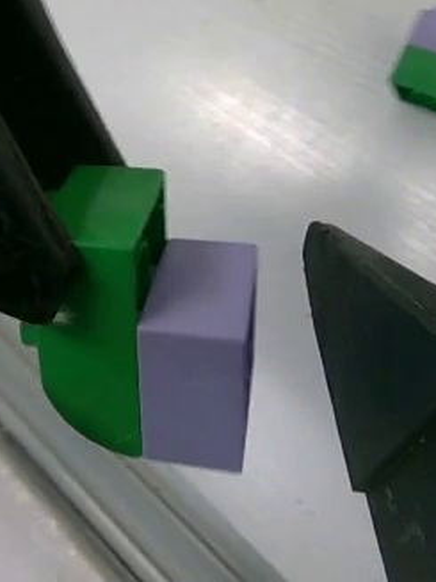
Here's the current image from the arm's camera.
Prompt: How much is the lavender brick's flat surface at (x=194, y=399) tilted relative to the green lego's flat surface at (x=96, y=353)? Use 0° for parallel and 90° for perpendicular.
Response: 7°.

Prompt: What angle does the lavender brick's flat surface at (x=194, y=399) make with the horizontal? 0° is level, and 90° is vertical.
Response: 41°.

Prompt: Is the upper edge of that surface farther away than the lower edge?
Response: No.

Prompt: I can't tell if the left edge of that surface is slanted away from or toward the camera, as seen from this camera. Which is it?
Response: Away from the camera.

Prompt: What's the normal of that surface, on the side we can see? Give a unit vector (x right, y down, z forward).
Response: (-0.16, 0.61, -0.77)

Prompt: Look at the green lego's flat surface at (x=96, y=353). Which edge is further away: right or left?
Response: The left edge.

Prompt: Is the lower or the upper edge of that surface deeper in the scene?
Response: The lower edge.

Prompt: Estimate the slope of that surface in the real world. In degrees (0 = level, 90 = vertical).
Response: 35°.

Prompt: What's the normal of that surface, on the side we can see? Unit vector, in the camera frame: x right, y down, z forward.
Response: (-0.24, 0.53, -0.81)

